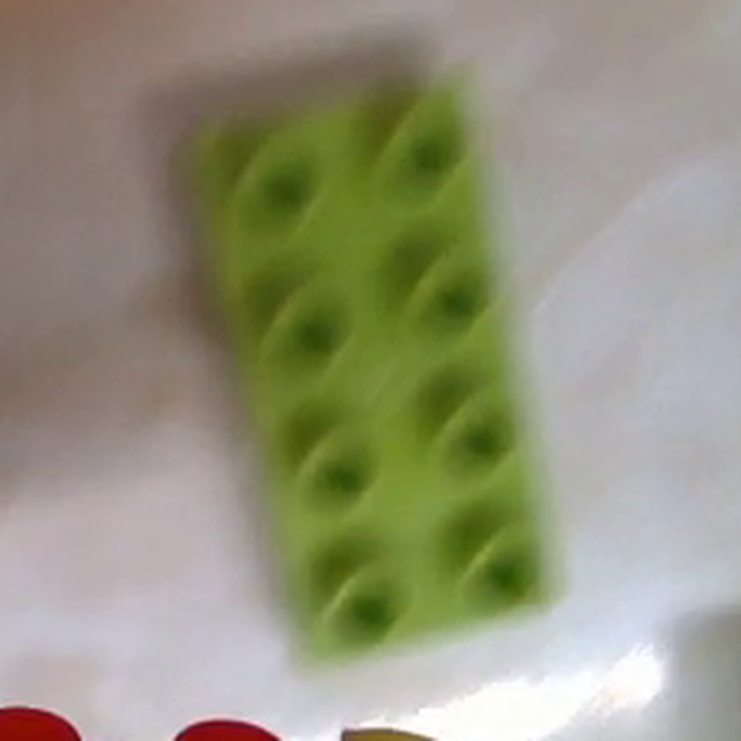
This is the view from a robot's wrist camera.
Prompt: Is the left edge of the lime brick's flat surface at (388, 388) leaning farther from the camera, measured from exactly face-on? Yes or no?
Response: no

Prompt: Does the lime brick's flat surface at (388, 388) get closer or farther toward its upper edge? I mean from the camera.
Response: closer

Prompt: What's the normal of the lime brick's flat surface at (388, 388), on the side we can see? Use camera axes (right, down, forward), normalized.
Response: (0.24, 0.16, -0.96)

